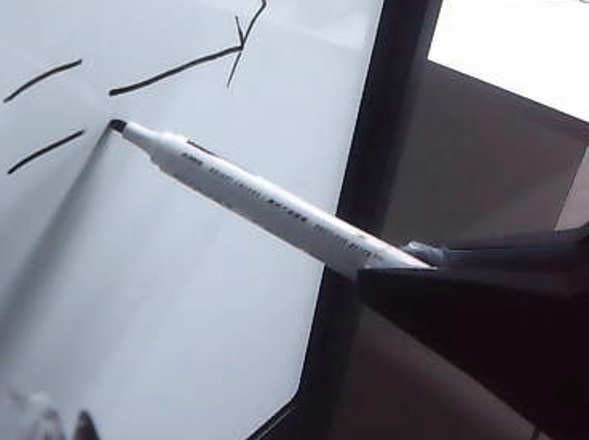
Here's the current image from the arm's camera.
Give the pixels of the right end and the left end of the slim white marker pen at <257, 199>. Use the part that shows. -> <417, 286> and <111, 120>
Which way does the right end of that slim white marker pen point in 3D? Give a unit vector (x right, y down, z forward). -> (0.87, 0.47, -0.14)
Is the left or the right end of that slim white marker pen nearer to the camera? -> right
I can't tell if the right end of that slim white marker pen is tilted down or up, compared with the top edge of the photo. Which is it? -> down
